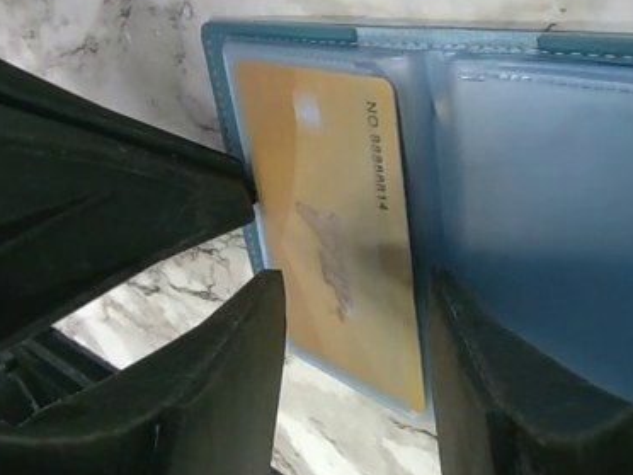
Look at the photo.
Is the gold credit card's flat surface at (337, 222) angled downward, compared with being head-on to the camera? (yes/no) Yes.
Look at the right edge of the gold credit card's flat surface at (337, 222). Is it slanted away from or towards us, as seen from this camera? Towards.
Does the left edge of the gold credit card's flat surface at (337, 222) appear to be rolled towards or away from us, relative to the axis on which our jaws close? Away.
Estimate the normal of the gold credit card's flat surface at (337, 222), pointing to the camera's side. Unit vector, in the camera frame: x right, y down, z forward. x=-0.71, y=0.42, z=-0.56
